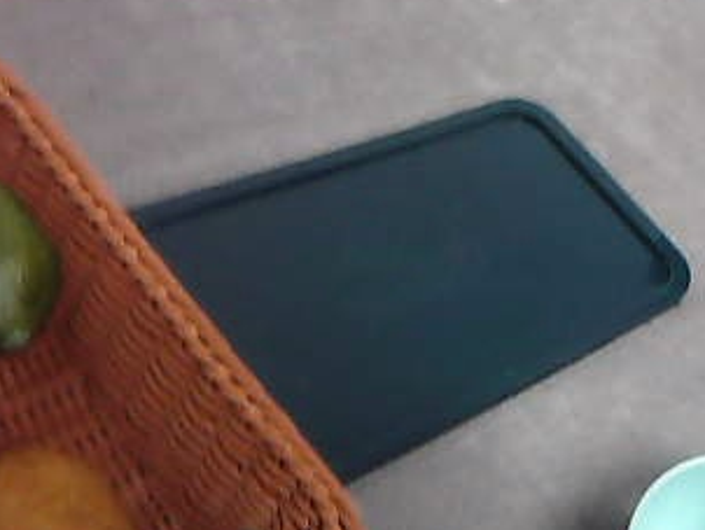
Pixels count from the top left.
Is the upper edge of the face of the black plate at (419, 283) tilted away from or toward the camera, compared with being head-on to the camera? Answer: Away
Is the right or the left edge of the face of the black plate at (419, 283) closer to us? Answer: Left
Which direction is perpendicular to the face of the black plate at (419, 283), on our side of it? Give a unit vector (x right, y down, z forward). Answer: (0.16, -0.63, -0.76)
